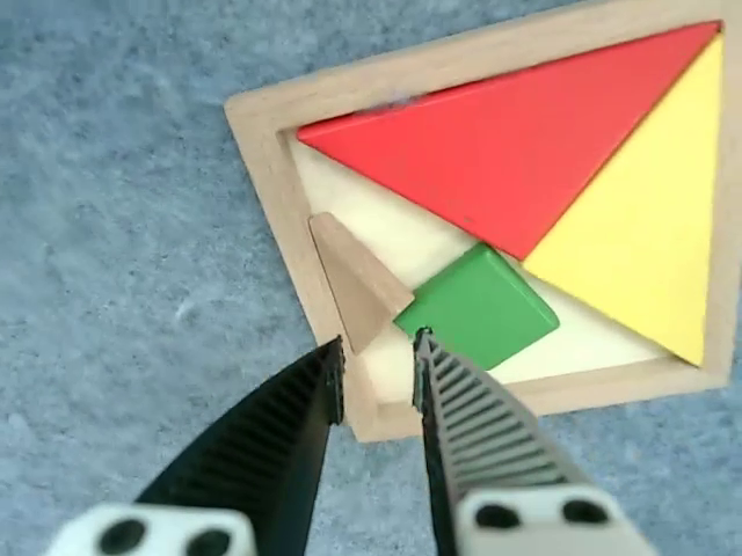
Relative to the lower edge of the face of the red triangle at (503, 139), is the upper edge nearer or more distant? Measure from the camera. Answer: nearer
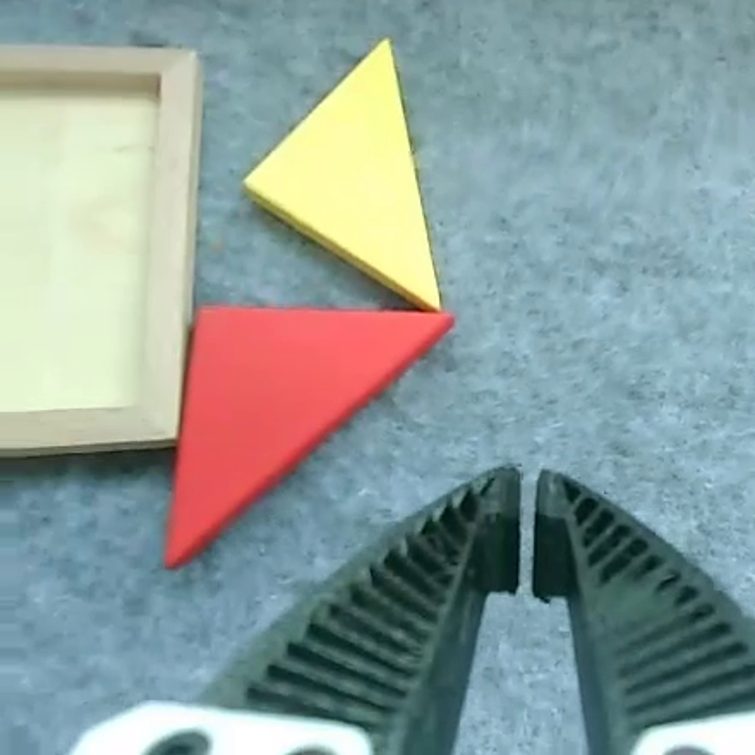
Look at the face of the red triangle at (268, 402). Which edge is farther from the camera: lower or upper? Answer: the upper edge
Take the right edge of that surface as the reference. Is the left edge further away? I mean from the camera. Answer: yes
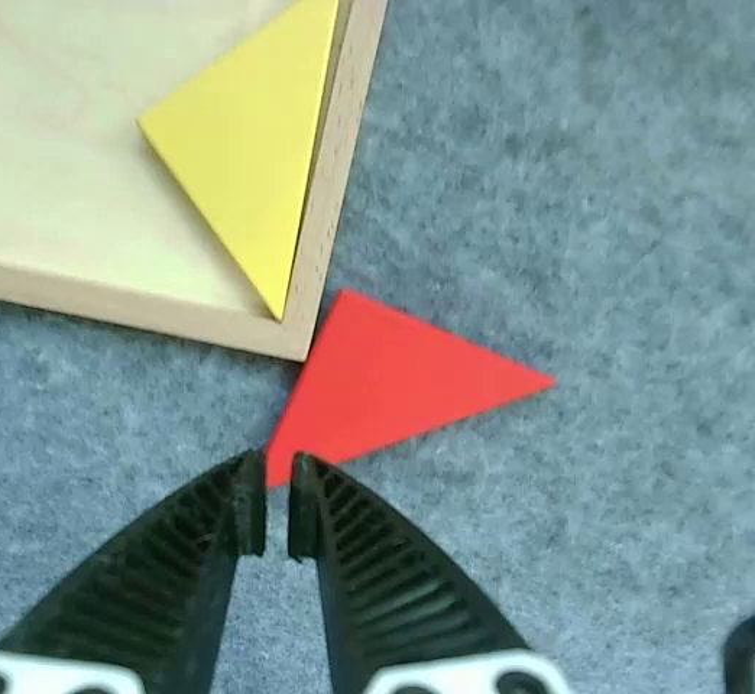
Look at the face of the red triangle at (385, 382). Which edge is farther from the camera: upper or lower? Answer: the lower edge
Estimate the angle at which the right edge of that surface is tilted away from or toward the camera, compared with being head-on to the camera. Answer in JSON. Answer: {"direction": "away", "degrees": 5}
